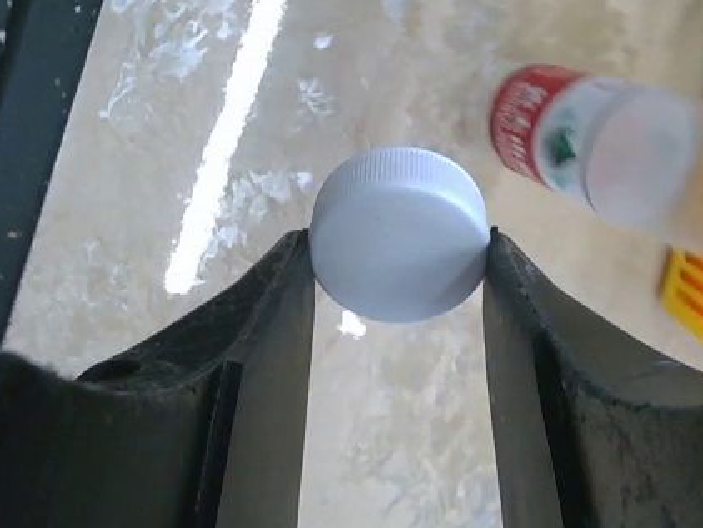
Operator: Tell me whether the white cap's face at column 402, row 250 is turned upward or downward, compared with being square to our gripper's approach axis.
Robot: up
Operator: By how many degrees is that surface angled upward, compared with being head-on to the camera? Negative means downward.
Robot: -36
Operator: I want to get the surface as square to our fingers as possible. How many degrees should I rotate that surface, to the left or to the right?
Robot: turn it left by 2°
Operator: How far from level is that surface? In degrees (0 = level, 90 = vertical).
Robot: 25°
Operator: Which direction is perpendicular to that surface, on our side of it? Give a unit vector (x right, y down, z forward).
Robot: x=-0.04, y=0.61, z=-0.79
